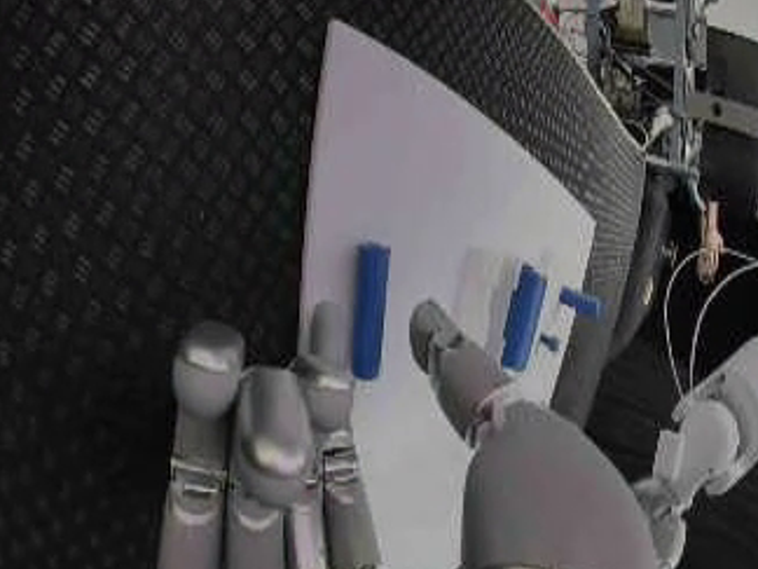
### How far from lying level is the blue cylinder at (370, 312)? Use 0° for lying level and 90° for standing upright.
1 degree.

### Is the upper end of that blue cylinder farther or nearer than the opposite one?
Nearer.

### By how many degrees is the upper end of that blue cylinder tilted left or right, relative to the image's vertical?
Right by 4 degrees.

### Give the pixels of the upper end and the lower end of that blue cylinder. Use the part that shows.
(375, 244) and (365, 380)

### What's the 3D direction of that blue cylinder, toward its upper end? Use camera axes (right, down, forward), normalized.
(0.09, -0.98, -0.18)

